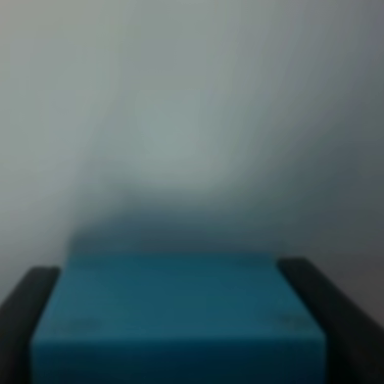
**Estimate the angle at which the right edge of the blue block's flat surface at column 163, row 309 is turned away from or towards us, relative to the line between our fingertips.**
0 deg

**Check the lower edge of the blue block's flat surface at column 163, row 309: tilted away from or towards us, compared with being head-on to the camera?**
towards

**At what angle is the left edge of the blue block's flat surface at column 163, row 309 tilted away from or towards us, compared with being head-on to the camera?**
towards by 1 deg

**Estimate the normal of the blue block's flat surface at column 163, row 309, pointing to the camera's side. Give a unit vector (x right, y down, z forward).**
(0.02, -0.97, -0.26)

